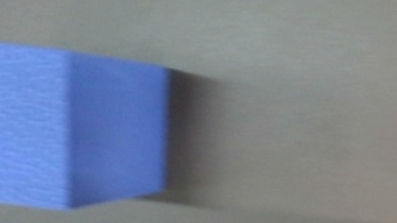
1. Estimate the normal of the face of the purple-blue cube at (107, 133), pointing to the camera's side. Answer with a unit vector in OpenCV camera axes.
[0.84, 0.09, -0.54]
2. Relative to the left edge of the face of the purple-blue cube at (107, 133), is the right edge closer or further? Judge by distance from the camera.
further
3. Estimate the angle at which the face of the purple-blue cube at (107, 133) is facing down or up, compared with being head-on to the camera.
9° down
